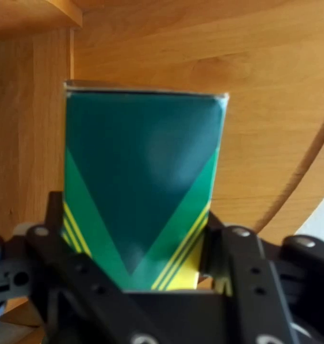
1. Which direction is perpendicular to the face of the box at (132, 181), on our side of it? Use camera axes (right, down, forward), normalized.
[0.24, 0.26, -0.94]
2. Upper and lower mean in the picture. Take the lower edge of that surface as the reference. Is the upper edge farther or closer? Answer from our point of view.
closer
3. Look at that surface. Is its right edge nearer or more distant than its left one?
more distant
